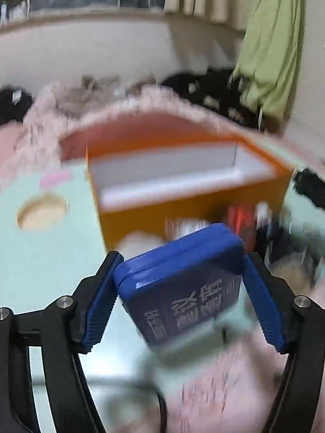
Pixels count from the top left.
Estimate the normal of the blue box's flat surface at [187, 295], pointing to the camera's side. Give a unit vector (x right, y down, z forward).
x=0.36, y=0.45, z=-0.82
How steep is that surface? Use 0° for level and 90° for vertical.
78°.
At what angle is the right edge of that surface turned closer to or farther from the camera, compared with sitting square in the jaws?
25° farther from the camera.
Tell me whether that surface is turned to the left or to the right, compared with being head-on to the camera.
To the right.
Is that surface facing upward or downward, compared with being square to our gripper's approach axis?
Downward.
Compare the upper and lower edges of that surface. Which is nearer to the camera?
The upper edge.
